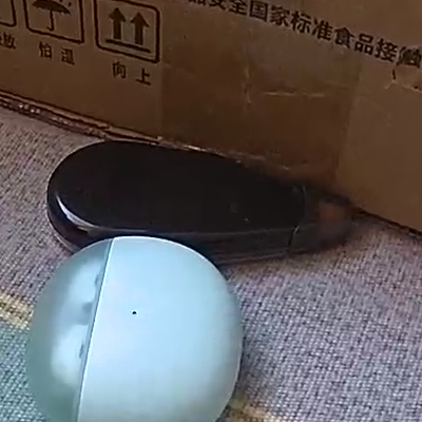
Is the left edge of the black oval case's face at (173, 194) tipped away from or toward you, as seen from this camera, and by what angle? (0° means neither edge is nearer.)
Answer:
Toward me by 5 deg
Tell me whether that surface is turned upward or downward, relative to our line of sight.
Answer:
Upward
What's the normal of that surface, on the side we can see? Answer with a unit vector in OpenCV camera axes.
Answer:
(0.09, -0.68, -0.72)
